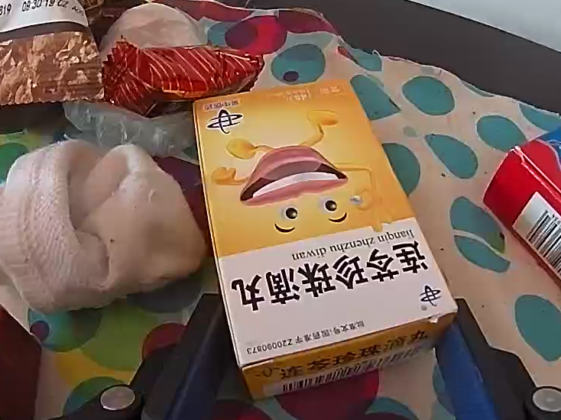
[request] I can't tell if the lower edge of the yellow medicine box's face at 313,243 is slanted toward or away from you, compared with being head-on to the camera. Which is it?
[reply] Toward me.
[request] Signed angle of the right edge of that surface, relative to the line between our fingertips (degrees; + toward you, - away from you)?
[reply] -4
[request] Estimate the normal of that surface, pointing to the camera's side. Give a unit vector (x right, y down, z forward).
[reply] [-0.02, -0.58, -0.81]
